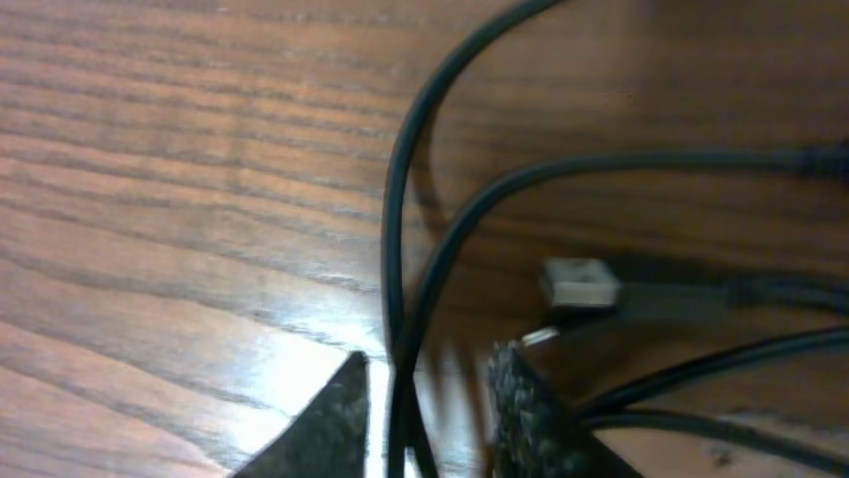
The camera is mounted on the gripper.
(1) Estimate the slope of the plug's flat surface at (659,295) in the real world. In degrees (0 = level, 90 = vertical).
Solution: 1 degree
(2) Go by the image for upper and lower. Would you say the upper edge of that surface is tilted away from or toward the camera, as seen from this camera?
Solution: toward the camera
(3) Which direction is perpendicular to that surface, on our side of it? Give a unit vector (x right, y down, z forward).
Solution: (-0.11, 0.08, -0.99)
